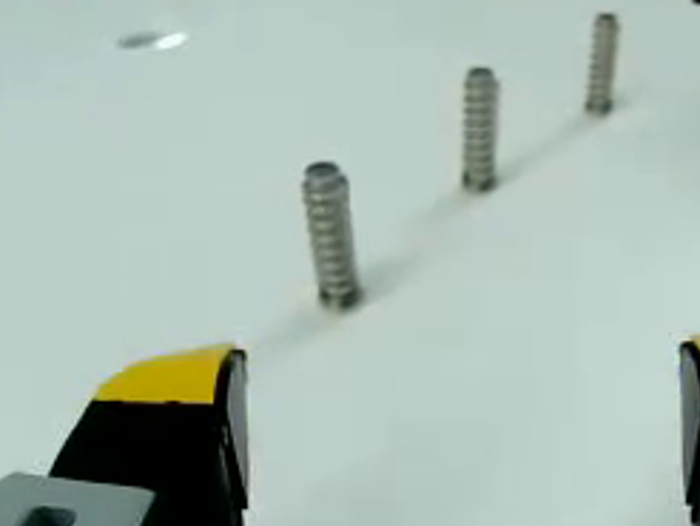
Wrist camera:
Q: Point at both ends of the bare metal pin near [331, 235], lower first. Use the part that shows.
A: [342, 308] and [322, 162]
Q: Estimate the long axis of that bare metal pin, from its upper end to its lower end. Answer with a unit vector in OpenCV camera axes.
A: (0.09, 0.79, 0.60)
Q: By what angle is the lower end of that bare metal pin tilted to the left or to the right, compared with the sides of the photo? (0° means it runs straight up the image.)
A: Right by 8°.
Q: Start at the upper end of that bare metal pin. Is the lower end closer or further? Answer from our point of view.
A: Further.
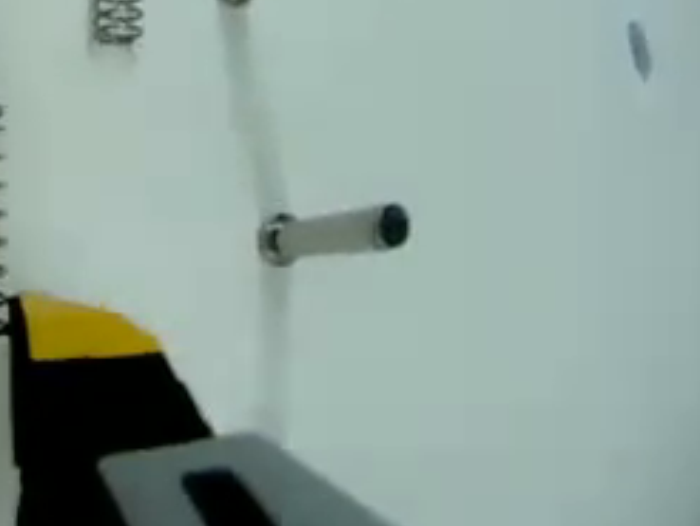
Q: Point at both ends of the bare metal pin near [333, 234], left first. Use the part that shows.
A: [257, 242] and [408, 223]
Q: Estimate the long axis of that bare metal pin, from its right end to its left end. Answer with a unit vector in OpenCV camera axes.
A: (-0.60, 0.00, 0.80)
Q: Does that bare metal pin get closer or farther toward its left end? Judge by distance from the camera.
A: Farther.
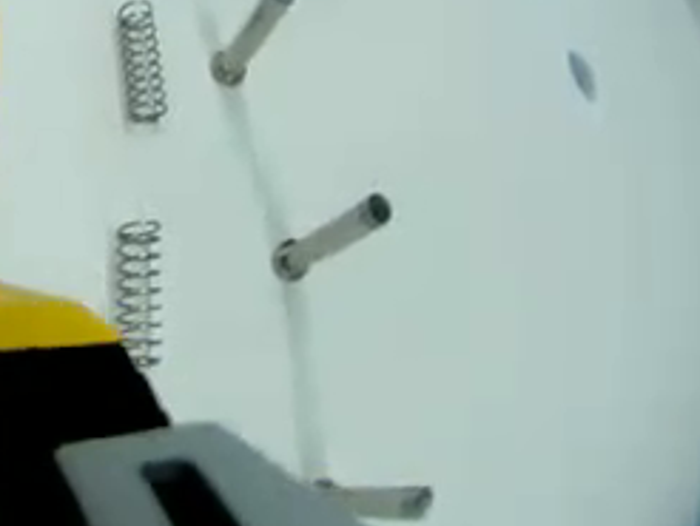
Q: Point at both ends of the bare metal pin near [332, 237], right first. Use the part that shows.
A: [388, 202] and [275, 269]
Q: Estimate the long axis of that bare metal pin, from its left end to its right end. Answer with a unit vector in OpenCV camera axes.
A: (0.59, -0.25, -0.77)
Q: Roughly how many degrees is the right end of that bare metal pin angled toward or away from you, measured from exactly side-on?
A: Toward by 52°.
